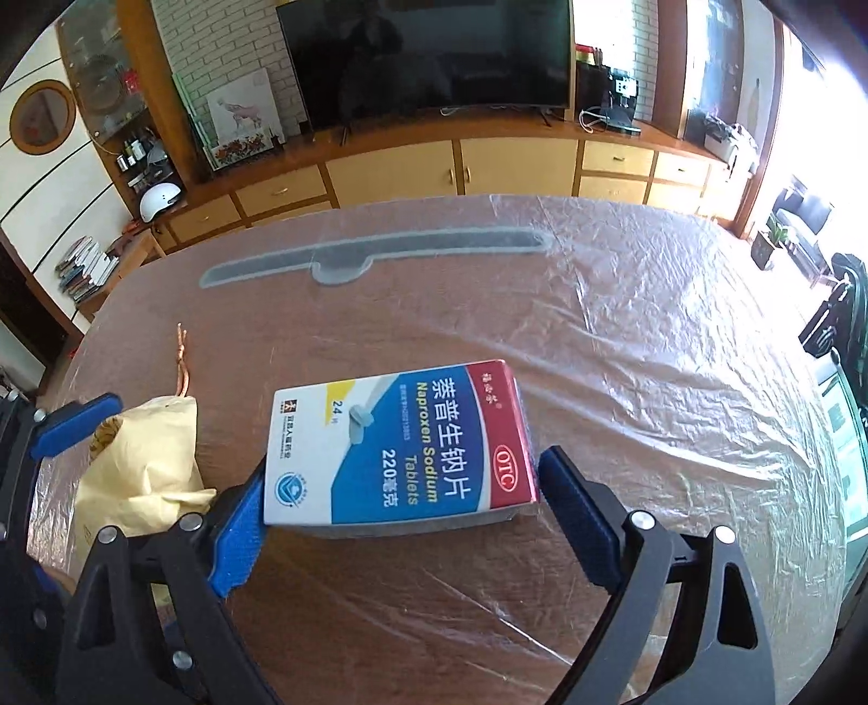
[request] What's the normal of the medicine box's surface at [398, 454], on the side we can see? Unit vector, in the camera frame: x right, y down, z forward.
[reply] (-0.07, -0.58, -0.81)
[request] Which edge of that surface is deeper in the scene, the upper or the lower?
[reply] upper
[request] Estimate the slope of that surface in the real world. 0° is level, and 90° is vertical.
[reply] 1 degree
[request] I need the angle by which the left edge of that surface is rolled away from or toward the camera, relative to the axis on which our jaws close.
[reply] 7 degrees away
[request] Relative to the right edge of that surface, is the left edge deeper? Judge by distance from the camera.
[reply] yes
